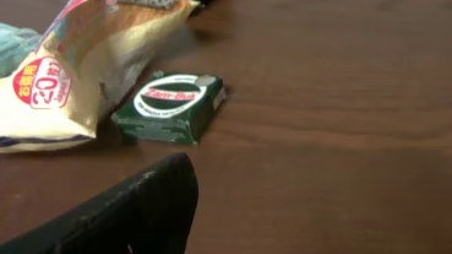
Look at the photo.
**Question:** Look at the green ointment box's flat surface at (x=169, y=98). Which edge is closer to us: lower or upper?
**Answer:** The lower edge

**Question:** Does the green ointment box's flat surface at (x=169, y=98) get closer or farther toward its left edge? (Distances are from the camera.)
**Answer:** Farther

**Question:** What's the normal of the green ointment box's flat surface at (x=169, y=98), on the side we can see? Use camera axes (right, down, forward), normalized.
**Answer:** x=-0.18, y=-0.71, z=-0.68

